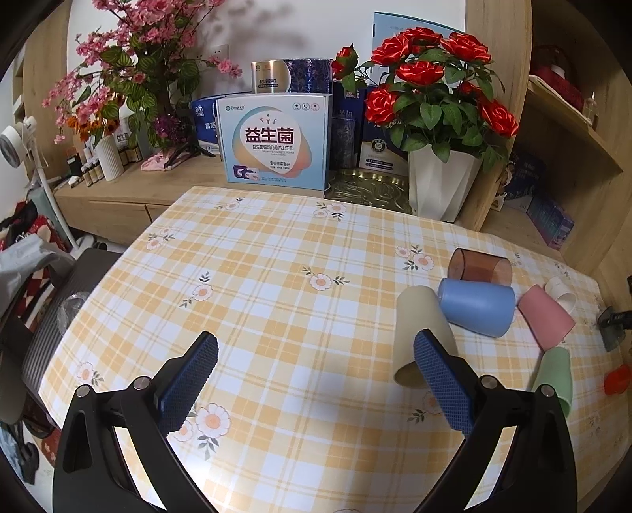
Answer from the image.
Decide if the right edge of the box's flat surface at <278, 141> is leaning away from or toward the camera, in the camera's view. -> Toward
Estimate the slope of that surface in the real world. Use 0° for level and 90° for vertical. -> 90°
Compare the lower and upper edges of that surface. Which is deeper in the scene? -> Lower
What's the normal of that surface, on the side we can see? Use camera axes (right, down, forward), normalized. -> (-0.21, 0.67, -0.71)
